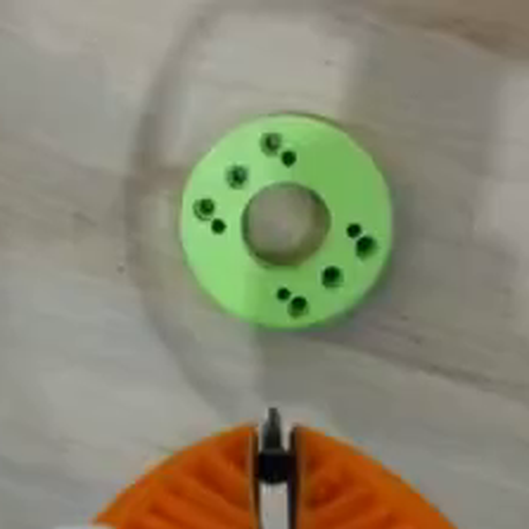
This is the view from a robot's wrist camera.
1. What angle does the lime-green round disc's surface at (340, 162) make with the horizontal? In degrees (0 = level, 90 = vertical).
0 deg
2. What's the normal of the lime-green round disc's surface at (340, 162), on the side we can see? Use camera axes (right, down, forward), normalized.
[-0.02, 0.21, -0.98]
